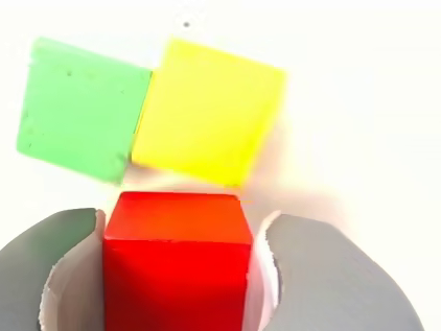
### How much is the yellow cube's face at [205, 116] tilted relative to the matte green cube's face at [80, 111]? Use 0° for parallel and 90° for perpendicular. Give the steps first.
Normal (right, down, forward): [0.10, 0.22, -0.97]
Other normal: [0.10, 0.25, -0.96]
Result: 2°.

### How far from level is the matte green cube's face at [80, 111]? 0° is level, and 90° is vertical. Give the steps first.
Normal (right, down, forward): [0.10, 0.25, -0.96]
Up: [0.11, 0.26, -0.96]
Result: 1°.

